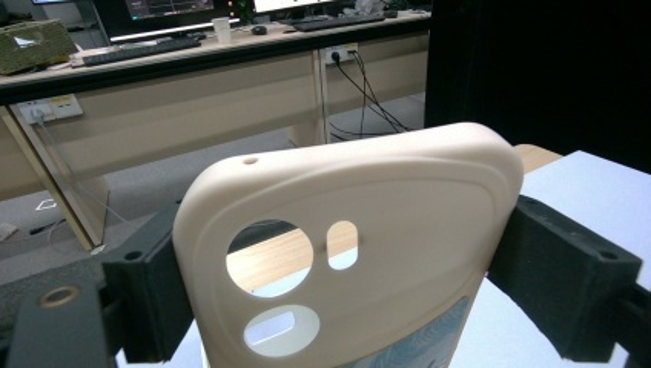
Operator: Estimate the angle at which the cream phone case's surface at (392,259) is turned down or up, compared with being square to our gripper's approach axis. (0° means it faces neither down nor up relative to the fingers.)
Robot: 6° down.
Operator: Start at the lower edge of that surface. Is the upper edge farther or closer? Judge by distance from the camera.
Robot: Closer.
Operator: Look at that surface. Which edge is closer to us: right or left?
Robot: The left edge.
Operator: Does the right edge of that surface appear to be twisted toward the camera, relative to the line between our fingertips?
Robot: No.
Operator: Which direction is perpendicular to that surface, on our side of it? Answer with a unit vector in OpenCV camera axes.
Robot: x=0.21, y=0.40, z=-0.89
